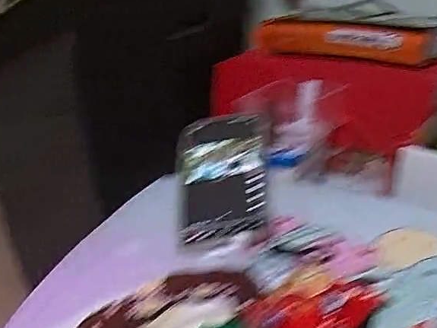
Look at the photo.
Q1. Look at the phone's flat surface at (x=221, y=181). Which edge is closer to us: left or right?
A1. The right edge.

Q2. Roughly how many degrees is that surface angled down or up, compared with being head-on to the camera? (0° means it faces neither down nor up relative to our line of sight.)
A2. Up by 44°.

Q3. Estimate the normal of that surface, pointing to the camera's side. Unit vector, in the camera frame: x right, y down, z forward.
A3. (-0.12, -0.71, -0.69)

